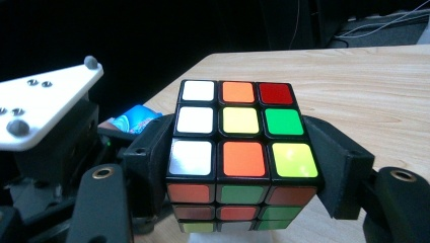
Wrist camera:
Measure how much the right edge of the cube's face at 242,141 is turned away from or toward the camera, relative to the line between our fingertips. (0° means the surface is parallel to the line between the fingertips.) Away by 3°.
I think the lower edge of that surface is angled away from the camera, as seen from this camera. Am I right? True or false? False.
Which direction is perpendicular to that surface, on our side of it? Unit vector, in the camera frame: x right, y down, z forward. [0.06, -0.64, -0.76]
